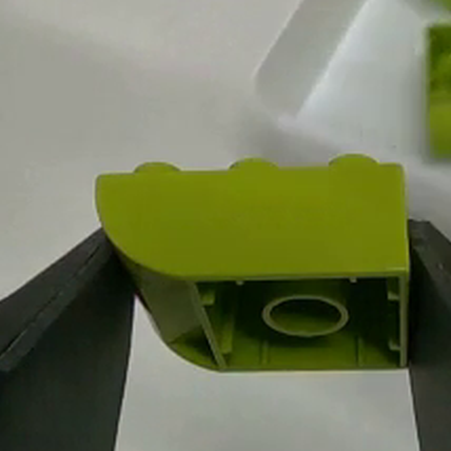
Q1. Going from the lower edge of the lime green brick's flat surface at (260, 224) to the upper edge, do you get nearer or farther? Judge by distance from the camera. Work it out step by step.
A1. Normal (right, down, forward): x=-0.16, y=-0.30, z=-0.94
Result: farther

